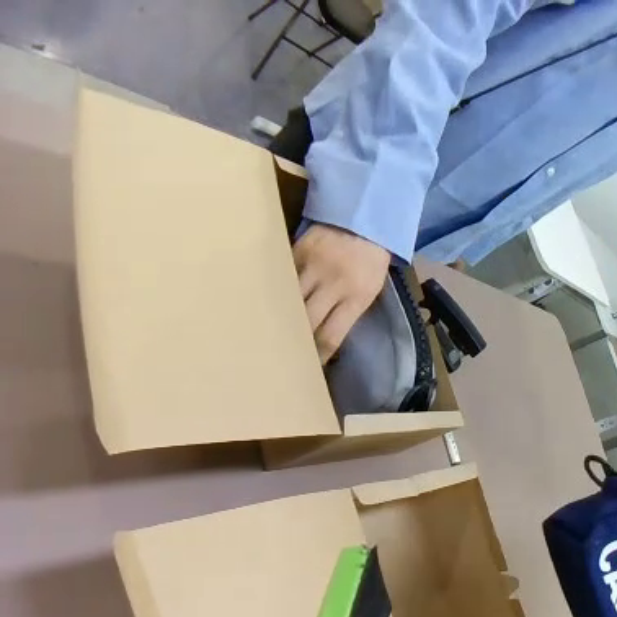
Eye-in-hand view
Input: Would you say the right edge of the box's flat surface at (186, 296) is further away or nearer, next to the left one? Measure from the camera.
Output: Further away
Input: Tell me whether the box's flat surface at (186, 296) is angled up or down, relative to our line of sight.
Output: Up
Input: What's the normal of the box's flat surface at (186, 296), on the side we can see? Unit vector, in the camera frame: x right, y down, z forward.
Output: (0.70, -0.42, -0.58)
